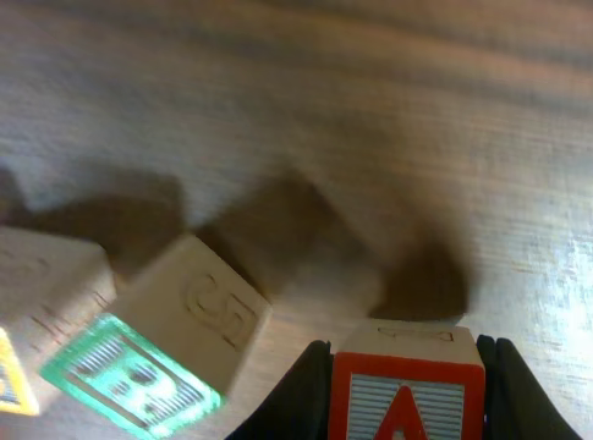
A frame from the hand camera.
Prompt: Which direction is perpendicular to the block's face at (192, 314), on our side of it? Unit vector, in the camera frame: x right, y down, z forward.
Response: [0.60, -0.52, -0.61]

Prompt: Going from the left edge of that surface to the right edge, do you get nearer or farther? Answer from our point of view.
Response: Farther

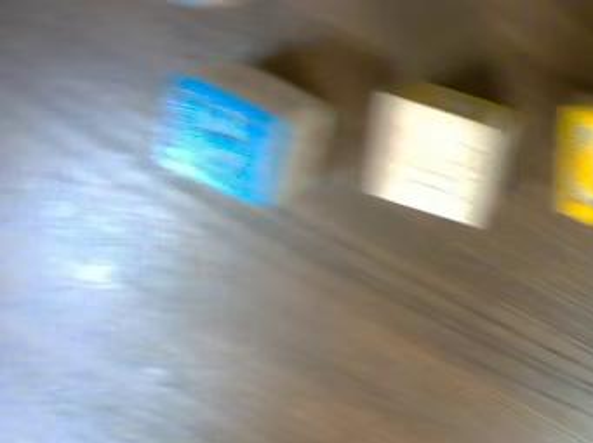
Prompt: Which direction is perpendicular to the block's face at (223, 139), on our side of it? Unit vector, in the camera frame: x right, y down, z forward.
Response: [-0.40, 0.35, -0.85]

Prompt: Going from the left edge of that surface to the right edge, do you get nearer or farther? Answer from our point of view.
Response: Nearer

